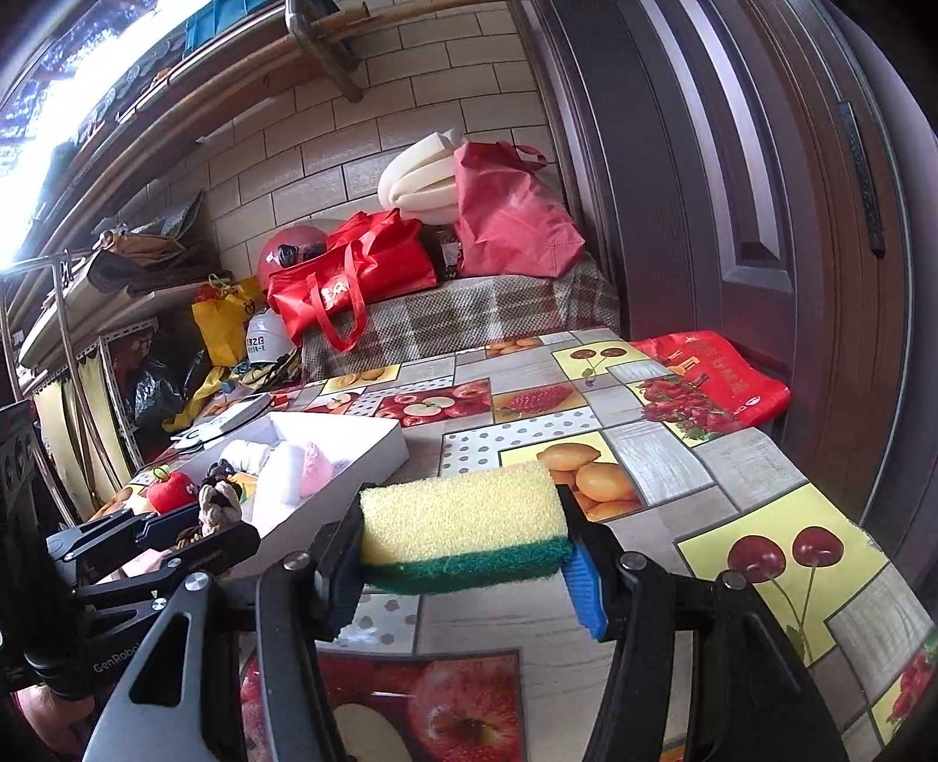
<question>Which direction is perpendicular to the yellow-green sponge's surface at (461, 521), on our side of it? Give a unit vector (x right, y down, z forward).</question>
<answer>x=-0.16, y=-0.72, z=-0.67</answer>
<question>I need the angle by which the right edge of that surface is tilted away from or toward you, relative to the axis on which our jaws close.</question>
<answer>Toward me by 10°.</answer>
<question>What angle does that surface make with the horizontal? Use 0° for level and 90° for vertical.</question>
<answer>23°.</answer>
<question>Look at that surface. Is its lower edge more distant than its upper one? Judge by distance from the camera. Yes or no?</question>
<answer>No.</answer>
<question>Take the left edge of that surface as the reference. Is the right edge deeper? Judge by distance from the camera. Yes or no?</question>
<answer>No.</answer>
